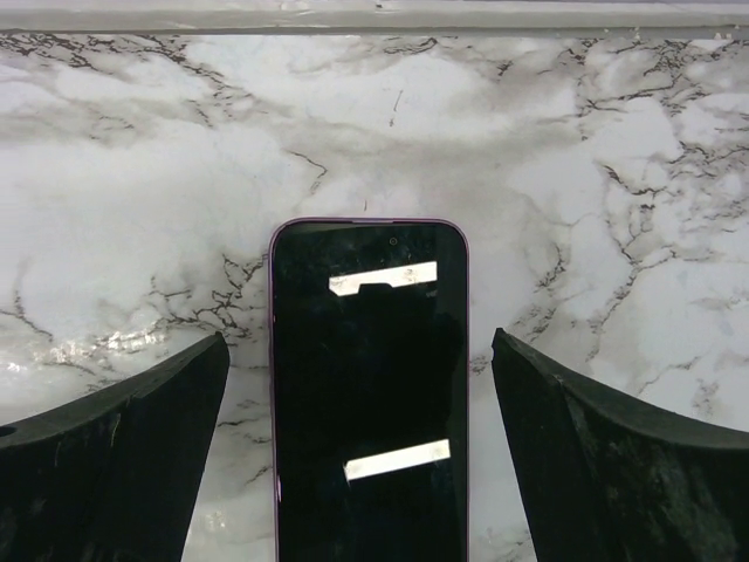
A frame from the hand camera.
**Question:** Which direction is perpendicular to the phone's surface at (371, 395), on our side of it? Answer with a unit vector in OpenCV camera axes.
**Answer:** [0.20, 0.02, -0.98]

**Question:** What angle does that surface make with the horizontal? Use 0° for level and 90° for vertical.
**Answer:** 1 degree

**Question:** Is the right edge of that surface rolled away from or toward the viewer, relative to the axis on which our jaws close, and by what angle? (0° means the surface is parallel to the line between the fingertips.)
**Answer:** away from the viewer by 12 degrees

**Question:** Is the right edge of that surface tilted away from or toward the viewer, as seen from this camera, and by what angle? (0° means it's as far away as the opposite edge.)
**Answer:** away from the viewer by 12 degrees

